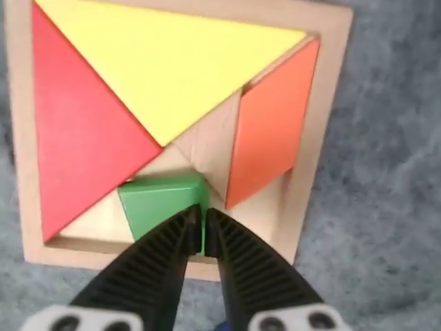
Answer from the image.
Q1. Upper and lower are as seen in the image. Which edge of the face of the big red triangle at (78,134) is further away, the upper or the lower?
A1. lower

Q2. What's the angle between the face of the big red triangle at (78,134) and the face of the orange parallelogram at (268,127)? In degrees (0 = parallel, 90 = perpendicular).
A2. 3°

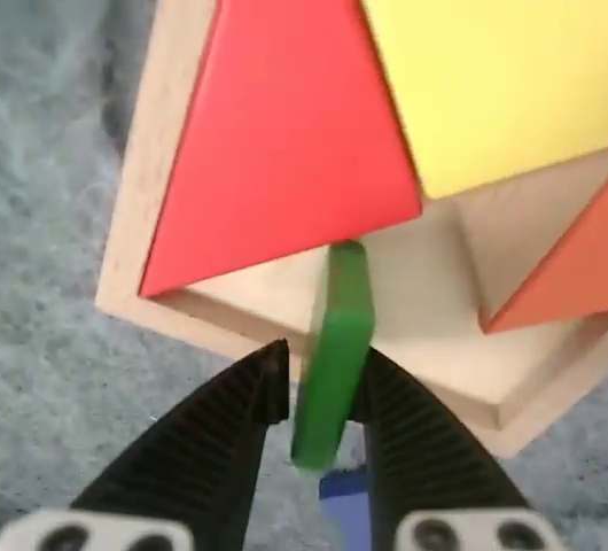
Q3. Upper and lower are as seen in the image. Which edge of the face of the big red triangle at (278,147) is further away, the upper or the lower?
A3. lower

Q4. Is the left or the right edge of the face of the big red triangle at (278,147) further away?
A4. left

